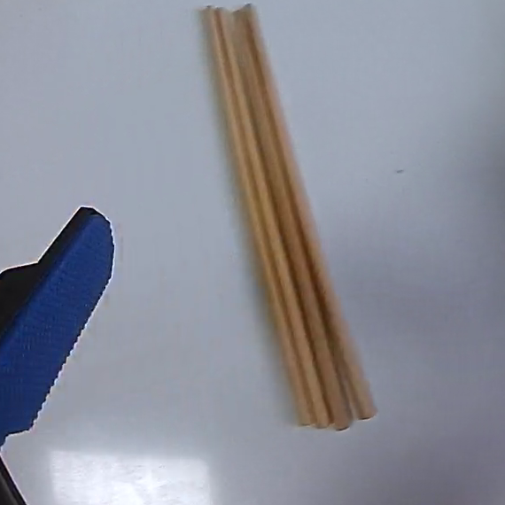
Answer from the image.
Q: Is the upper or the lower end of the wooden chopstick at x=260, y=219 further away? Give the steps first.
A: Ends: lower x=317, y=426; upper x=214, y=7
Axis, upper to lower (right, down, forward): (0.22, 0.95, -0.23)
Result: The upper end
